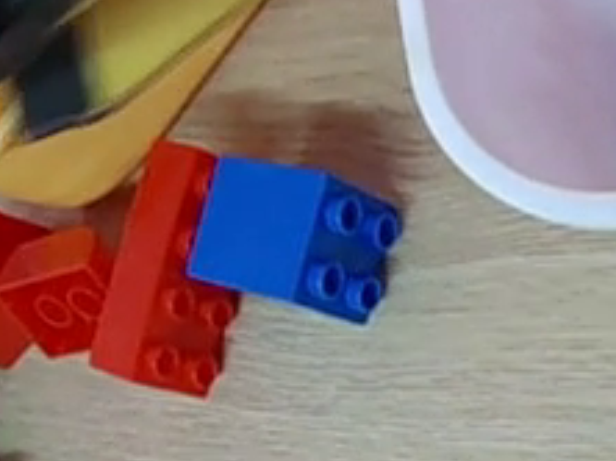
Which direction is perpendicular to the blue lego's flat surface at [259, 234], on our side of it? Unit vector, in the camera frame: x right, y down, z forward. x=-0.62, y=-0.23, z=-0.75
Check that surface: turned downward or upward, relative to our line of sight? Up.
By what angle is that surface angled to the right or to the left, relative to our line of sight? 42° left.
